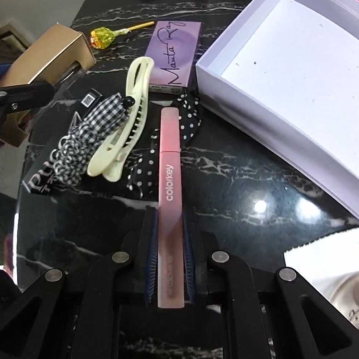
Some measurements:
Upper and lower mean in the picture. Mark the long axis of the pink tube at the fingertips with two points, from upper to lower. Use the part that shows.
[169, 107] and [172, 308]
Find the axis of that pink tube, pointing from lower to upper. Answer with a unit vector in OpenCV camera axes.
(-0.03, -0.87, 0.48)
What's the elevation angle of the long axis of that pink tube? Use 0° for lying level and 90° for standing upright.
20 deg
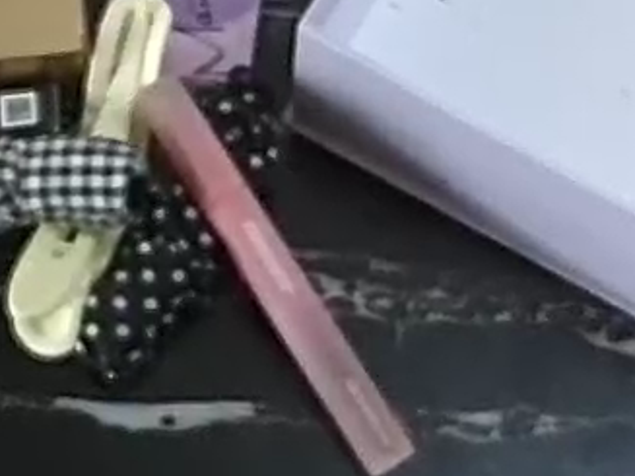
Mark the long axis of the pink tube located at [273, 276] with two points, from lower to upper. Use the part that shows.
[392, 469] and [153, 83]
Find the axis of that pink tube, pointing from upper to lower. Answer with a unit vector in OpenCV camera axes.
(0.53, 0.84, -0.08)
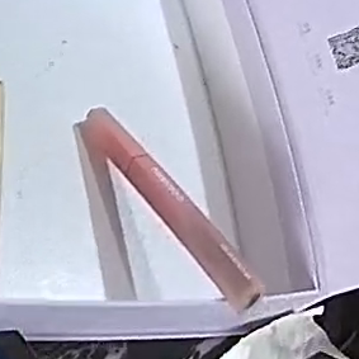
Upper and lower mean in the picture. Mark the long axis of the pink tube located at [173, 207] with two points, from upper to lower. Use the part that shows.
[88, 113] and [253, 305]
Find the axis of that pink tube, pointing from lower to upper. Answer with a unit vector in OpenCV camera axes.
(-0.60, -0.62, 0.51)
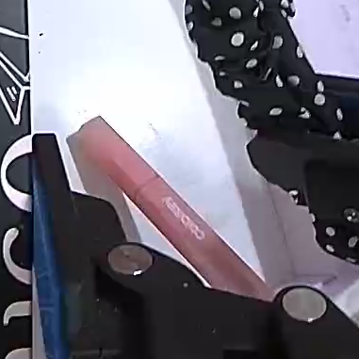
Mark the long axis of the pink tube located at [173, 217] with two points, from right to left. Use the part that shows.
[264, 306] and [81, 126]
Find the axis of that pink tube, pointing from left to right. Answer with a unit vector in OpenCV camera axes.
(0.70, 0.67, -0.25)
